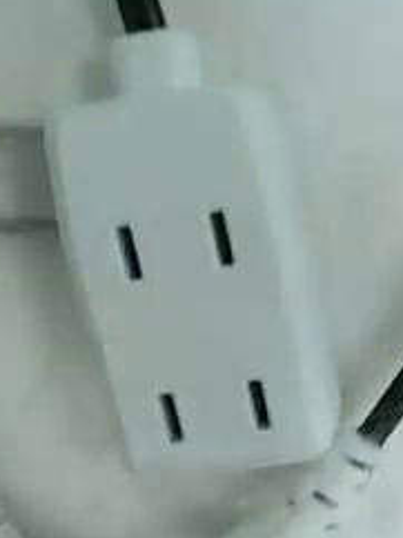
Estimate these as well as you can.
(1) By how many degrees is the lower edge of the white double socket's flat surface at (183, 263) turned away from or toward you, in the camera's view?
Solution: away from me by 8 deg
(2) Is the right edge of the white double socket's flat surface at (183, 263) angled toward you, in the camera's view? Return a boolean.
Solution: true
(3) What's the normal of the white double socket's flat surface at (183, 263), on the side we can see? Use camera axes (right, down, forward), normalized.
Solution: (-0.22, 0.14, -0.96)
